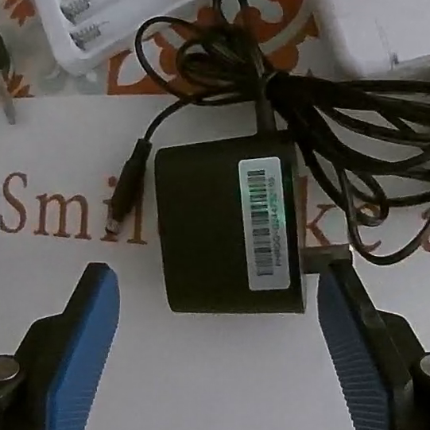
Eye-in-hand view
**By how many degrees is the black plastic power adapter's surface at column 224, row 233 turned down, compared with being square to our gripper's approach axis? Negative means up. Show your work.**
Normal (right, down, forward): [-0.26, 0.09, -0.96]
Fingers: [0.00, -0.39, 0.92]
Result: -17

